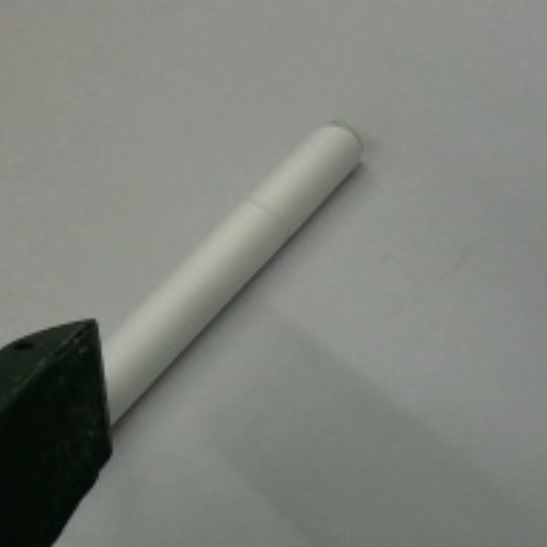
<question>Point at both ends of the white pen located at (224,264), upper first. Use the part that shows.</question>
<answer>(352,129) and (90,407)</answer>
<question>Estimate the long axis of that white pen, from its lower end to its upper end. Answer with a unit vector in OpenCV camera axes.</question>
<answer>[0.65, -0.72, 0.23]</answer>
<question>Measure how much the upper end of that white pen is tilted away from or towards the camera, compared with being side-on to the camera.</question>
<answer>12 degrees away.</answer>
